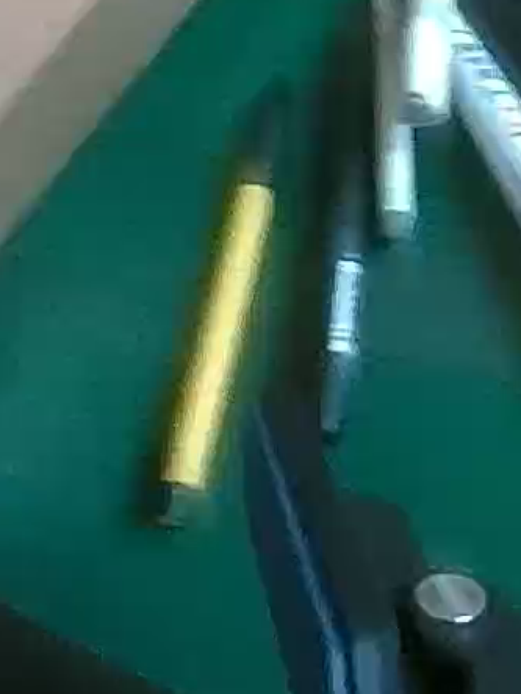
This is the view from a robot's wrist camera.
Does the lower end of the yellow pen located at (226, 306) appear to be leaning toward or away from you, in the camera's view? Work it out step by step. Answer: Ends: lower (171, 526); upper (275, 84)
Axis, upper to lower (right, down, forward): (-0.17, 0.84, -0.51)
Result: Toward.
